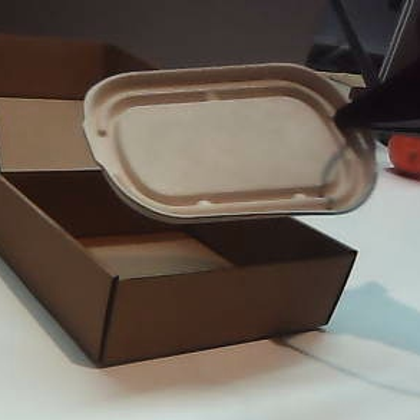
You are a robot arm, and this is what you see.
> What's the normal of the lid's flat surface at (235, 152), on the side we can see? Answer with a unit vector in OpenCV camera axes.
(0.34, -0.59, -0.73)
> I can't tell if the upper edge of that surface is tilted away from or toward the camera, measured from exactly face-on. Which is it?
Away.
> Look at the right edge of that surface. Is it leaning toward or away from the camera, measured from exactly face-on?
Away.
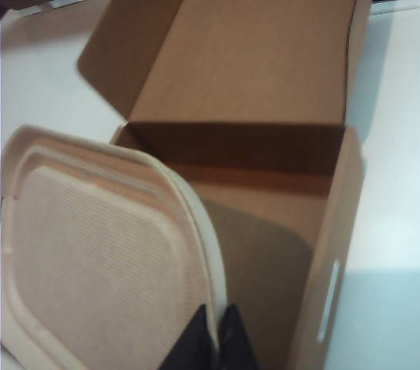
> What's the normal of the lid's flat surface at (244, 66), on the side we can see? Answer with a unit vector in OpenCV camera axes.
(-0.51, -0.39, -0.77)
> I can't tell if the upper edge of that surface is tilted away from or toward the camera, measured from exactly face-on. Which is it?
Away.
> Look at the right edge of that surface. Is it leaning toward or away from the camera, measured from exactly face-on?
Toward.
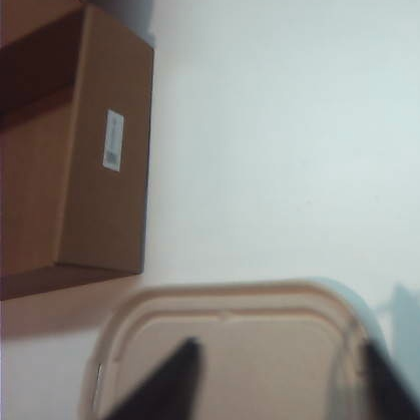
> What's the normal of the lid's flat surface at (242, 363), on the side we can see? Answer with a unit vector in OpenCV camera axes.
(-0.66, -0.19, -0.72)
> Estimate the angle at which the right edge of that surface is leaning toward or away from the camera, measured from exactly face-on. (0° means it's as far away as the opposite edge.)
38 deg toward.
